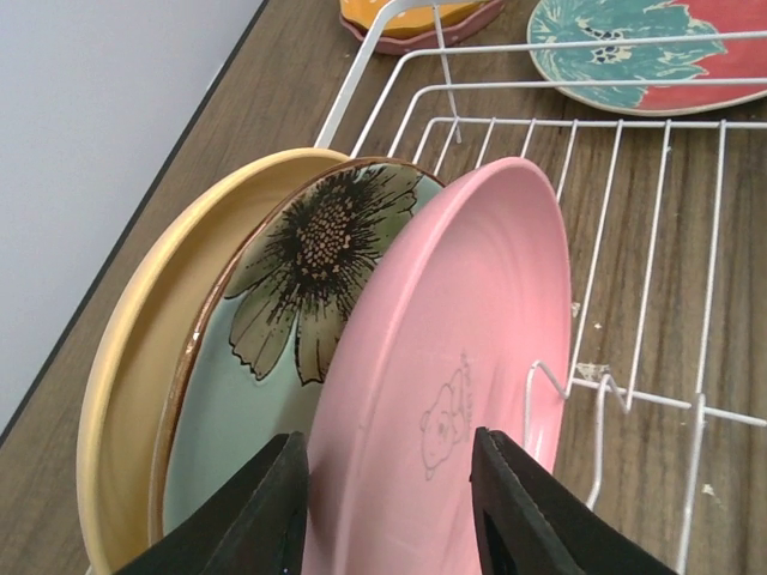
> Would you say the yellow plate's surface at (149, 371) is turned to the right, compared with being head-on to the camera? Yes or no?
Yes
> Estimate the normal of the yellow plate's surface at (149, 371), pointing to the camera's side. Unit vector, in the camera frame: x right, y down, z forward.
[0.83, 0.06, -0.55]
